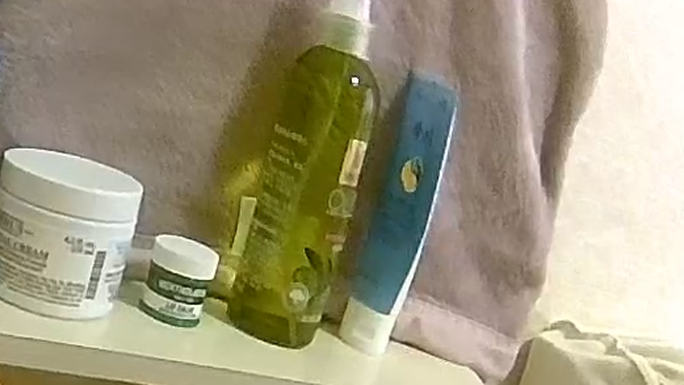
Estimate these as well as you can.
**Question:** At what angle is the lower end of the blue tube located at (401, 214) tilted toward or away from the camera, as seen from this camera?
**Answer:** Away from the camera by 3 degrees

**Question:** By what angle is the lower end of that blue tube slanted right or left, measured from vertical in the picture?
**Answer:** Left by 17 degrees

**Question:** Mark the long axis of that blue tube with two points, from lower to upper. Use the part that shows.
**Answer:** (355, 348) and (439, 78)

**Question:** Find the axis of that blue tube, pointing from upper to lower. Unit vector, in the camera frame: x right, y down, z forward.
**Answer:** x=-0.34, y=0.94, z=0.05

